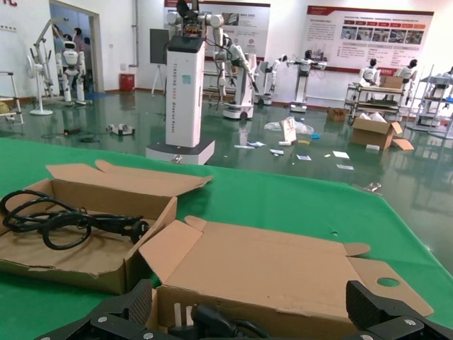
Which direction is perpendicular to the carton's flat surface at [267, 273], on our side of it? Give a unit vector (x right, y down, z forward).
(0.13, -0.98, -0.15)
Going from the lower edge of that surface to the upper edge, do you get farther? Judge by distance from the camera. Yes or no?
yes
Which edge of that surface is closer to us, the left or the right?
left
